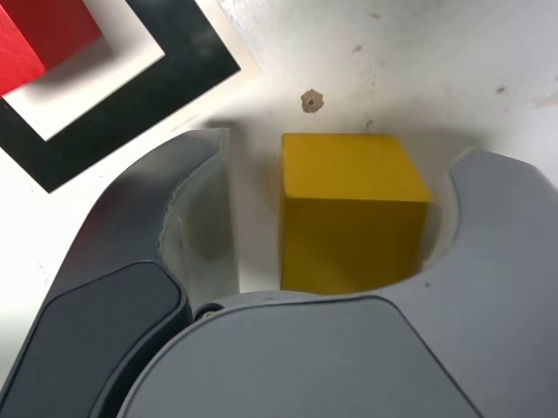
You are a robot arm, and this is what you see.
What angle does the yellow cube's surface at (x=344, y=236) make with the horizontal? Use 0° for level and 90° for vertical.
7°.
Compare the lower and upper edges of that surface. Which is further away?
The lower edge.
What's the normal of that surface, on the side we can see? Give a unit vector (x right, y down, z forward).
(-0.08, 0.53, -0.84)
